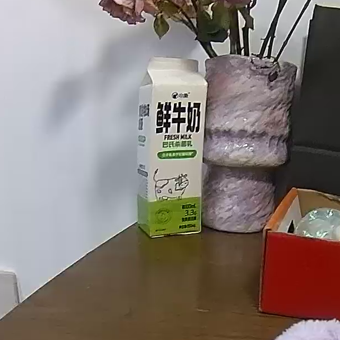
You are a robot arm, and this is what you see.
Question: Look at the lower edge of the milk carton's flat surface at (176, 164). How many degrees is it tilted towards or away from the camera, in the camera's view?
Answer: away from the camera by 6°

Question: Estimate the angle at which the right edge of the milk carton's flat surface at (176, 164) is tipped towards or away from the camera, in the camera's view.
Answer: away from the camera by 18°

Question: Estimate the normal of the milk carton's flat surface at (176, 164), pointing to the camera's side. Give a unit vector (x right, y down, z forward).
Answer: x=0.29, y=0.12, z=-0.95

